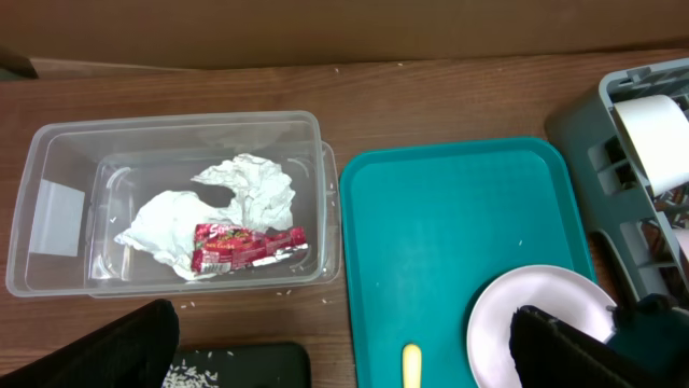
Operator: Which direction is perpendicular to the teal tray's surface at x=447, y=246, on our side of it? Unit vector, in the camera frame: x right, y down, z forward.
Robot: x=0.00, y=-0.25, z=-0.97
